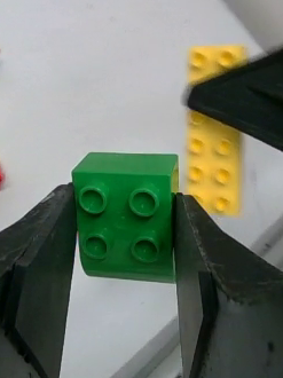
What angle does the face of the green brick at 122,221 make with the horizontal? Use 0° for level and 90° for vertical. 59°
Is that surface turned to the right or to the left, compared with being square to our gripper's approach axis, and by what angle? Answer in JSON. {"direction": "left", "degrees": 9}
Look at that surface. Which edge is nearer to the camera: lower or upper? the upper edge
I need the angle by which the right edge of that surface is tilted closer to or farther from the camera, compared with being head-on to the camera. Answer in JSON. {"direction": "closer", "degrees": 12}
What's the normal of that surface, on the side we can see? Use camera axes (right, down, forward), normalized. [-0.14, 0.35, -0.92]
